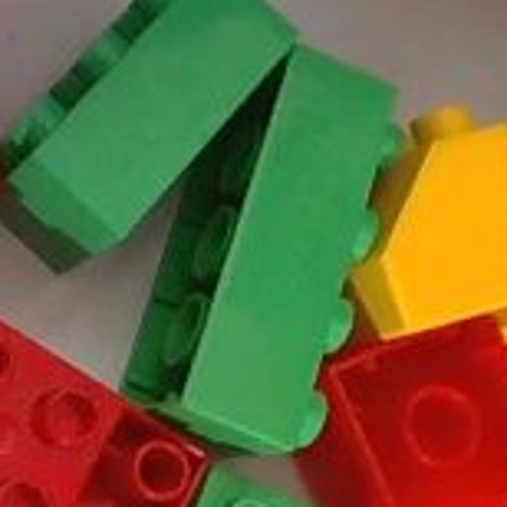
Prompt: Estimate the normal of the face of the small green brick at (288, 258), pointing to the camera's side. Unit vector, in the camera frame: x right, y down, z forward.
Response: [0.43, -0.21, -0.88]

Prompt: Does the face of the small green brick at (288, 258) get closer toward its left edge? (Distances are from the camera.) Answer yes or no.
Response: yes

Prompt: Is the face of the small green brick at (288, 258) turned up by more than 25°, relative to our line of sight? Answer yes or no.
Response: no

